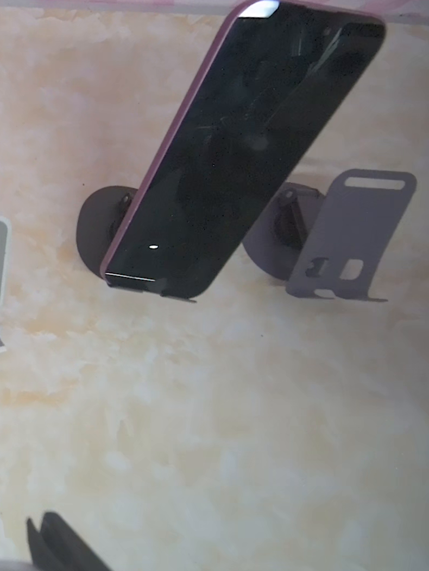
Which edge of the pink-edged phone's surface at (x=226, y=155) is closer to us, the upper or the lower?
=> The upper edge.
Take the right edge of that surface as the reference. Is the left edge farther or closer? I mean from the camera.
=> Closer.
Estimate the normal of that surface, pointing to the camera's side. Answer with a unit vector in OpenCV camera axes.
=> x=0.44, y=0.53, z=-0.73
